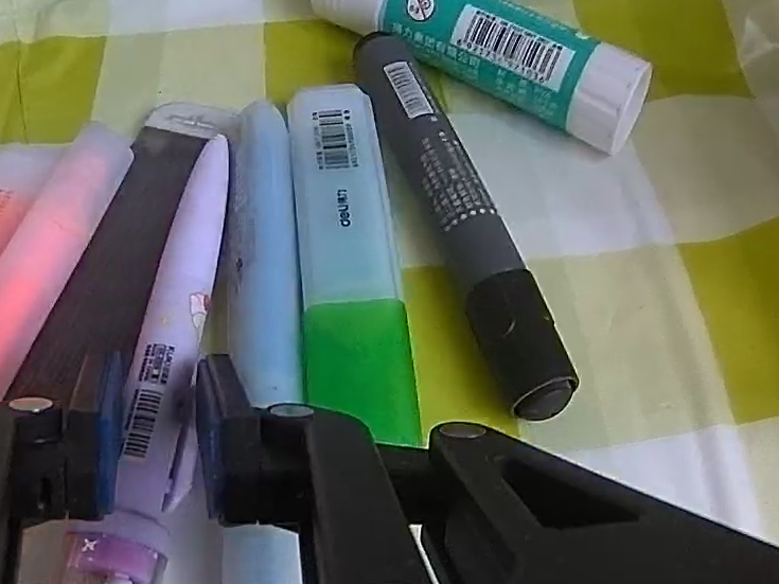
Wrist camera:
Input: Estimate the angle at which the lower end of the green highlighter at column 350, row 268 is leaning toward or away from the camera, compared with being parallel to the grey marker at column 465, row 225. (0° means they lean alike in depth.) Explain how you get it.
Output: Ends: lower column 371, row 451; upper column 322, row 86
Axis, upper to lower (right, down, forward): (0.14, 0.82, -0.55)
Other ends: lower column 555, row 416; upper column 363, row 38
Other axis, upper to lower: (0.33, 0.80, -0.50)
Result: toward the camera by 3 degrees
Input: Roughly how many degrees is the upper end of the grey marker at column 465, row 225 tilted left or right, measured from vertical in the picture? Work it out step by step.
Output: Ends: upper column 363, row 38; lower column 555, row 416
Result: left by 27 degrees
